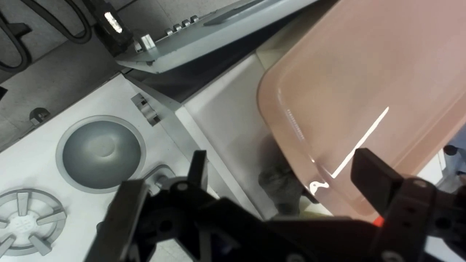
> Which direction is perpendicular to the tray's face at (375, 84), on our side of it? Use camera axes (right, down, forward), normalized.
[0.42, 0.26, -0.87]
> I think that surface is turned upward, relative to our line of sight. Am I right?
no
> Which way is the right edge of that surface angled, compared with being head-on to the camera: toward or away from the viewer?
away
